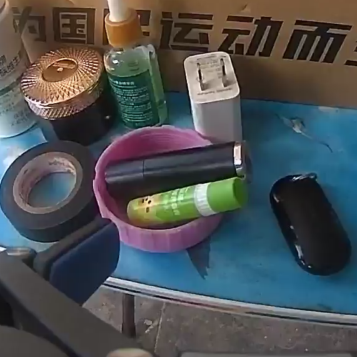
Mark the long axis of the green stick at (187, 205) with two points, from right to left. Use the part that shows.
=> (247, 190) and (127, 218)
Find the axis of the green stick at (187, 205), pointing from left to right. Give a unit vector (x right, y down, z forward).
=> [0.80, -0.22, -0.56]
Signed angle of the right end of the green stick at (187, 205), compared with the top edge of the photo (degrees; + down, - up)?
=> -13
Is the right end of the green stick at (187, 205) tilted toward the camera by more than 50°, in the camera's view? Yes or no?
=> no
